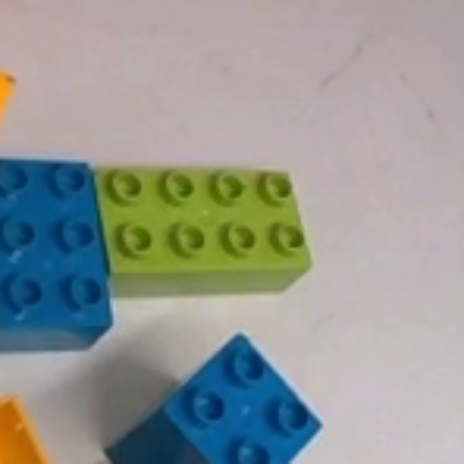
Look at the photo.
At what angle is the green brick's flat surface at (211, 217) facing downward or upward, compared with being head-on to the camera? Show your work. Normal (right, down, forward): (0.42, -0.43, -0.80)
Result: Up by 29°
